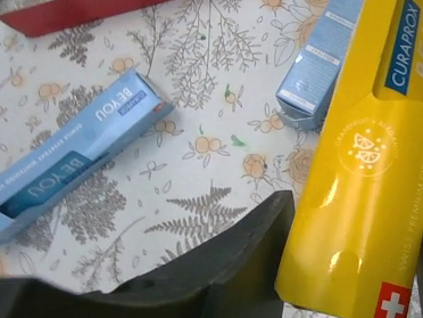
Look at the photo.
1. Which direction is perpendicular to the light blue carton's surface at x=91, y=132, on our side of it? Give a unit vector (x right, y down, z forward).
x=-0.15, y=-0.03, z=-0.99
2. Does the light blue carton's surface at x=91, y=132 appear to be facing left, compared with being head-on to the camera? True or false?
true
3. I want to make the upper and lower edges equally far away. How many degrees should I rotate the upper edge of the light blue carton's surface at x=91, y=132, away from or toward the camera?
turn it toward the camera by 5°
